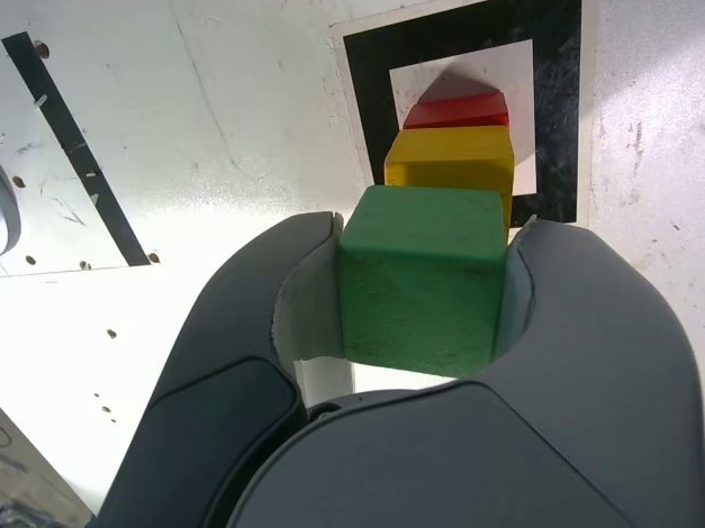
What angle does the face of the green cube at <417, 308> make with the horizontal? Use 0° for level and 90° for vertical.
3 degrees.
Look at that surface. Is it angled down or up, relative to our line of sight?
Down.
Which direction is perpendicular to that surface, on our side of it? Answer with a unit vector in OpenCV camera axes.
(-0.23, 0.49, -0.84)
